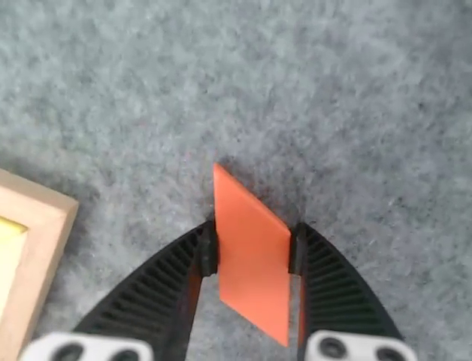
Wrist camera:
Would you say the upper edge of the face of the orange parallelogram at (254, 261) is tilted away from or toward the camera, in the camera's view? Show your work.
Normal (right, down, forward): (-0.08, 0.35, -0.93)
Result: Toward.
